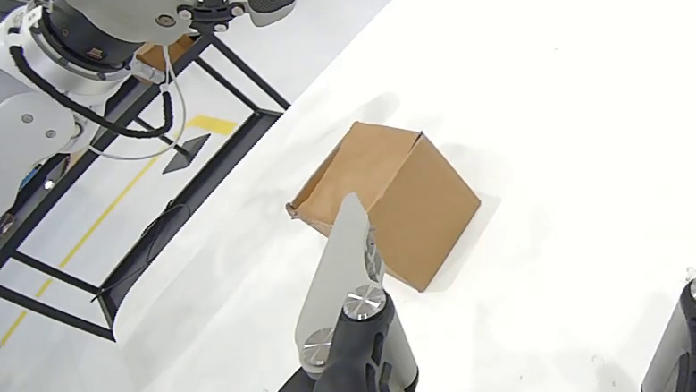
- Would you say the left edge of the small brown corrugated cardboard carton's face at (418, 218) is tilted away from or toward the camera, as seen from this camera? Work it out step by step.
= Normal (right, down, forward): x=0.48, y=0.23, z=-0.85
Result: toward
